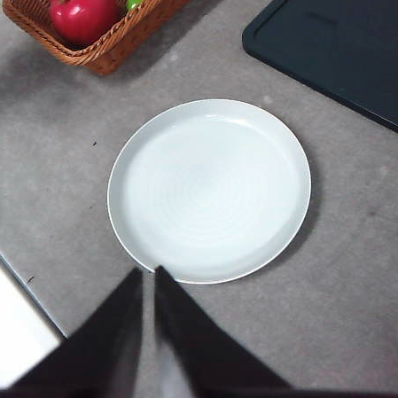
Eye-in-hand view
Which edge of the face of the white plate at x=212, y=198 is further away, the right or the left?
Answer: left
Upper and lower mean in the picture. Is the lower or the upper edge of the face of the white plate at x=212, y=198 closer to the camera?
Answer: lower
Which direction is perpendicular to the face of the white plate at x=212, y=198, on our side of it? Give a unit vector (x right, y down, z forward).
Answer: x=-0.18, y=-0.38, z=-0.91
